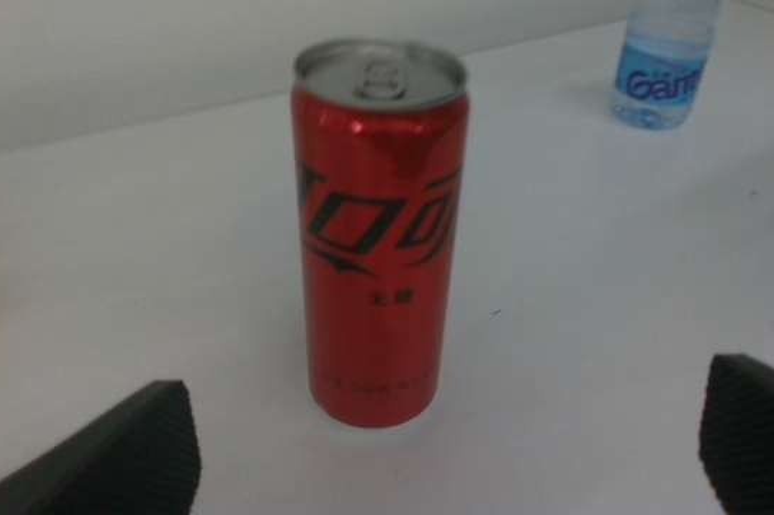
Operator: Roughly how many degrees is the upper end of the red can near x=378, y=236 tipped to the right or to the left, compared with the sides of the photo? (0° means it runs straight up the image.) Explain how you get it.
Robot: Ends: upper x=386, y=41; lower x=369, y=426
Result: Right by 3 degrees.
